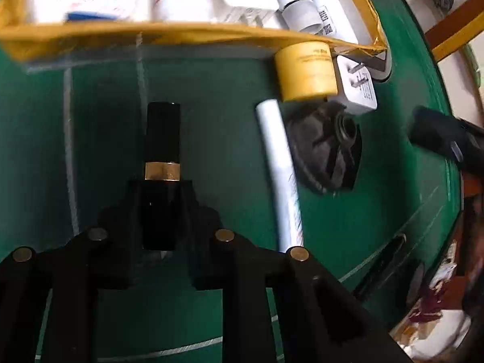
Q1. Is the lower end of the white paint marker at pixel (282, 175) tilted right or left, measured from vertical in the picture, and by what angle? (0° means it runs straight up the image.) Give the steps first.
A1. Ends: lower (291, 250); upper (265, 100)
Result: right by 10 degrees

